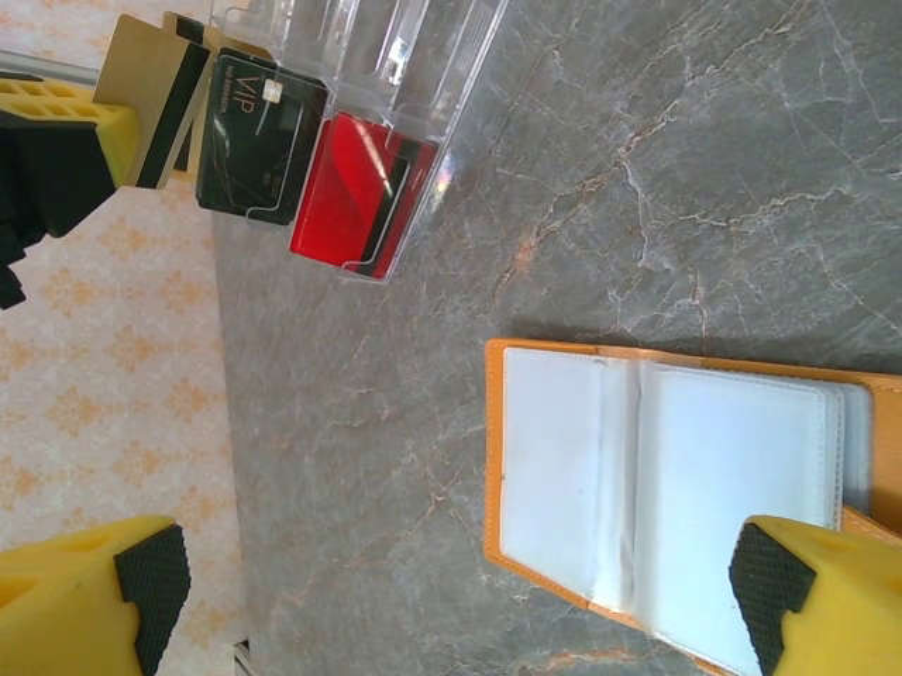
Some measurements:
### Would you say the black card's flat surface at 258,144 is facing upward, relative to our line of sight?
No.

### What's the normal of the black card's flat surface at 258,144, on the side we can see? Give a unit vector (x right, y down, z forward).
(0.23, 0.69, -0.69)

